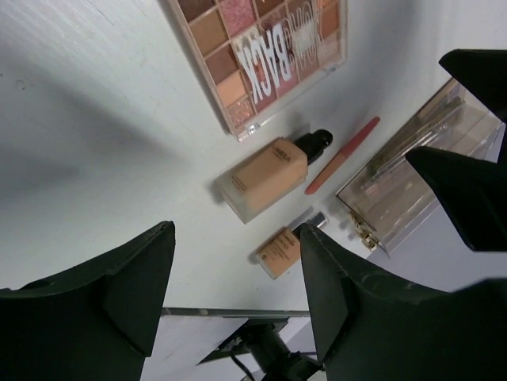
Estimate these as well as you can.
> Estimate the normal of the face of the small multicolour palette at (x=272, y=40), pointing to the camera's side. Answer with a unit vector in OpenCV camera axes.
[0.57, 0.62, -0.54]
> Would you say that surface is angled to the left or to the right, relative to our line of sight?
To the right
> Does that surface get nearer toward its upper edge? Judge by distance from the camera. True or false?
True
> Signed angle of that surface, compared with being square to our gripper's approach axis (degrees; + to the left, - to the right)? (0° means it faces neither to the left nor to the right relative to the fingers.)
-35
